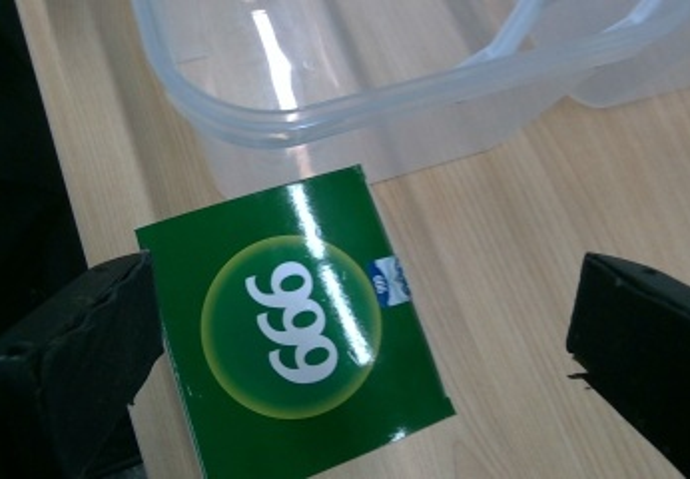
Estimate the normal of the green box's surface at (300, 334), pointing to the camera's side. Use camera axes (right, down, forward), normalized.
(0.17, -0.22, -0.96)
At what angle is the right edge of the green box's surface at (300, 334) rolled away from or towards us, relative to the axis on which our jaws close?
7 deg away
